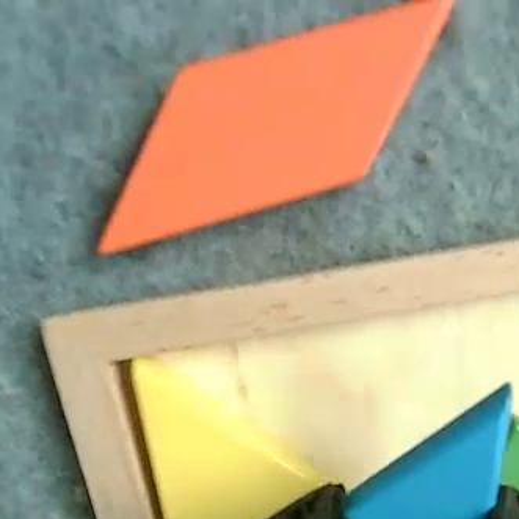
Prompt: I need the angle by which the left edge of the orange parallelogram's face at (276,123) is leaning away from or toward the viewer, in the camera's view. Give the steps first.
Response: Normal (right, down, forward): (-0.08, 0.06, -1.00)
Result: 3° away from the viewer

